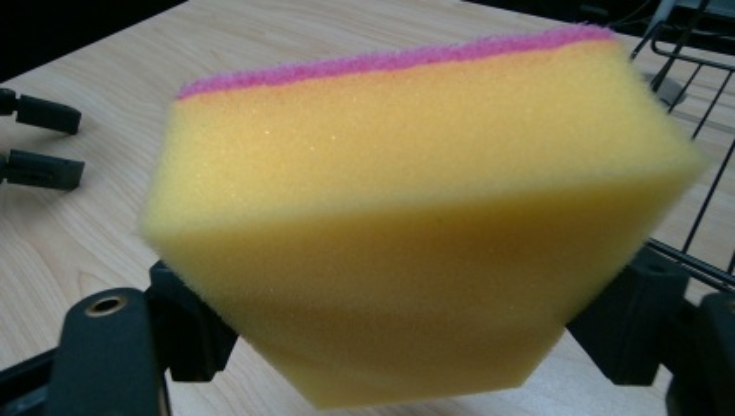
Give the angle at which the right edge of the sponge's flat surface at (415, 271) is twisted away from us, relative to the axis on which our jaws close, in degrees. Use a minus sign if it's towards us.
4
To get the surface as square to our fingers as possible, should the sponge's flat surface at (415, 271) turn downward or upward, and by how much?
Turn it 33 degrees up.
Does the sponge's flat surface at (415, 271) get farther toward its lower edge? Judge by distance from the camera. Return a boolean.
True
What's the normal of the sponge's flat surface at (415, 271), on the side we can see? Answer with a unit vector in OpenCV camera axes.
[0.07, 0.77, -0.63]
